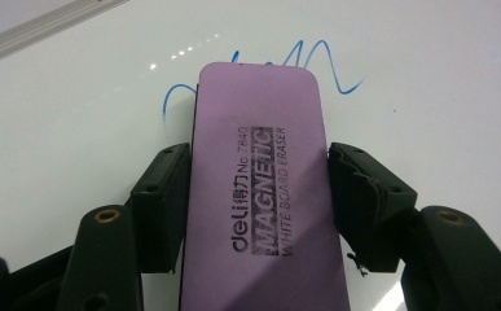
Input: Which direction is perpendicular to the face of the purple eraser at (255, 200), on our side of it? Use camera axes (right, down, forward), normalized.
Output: (0.10, -0.43, -0.90)
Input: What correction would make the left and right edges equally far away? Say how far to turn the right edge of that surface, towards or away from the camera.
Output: turn it towards the camera by 7°
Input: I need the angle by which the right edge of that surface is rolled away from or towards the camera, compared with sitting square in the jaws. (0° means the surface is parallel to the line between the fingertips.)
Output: away by 2°
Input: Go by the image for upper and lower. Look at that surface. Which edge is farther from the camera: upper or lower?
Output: upper
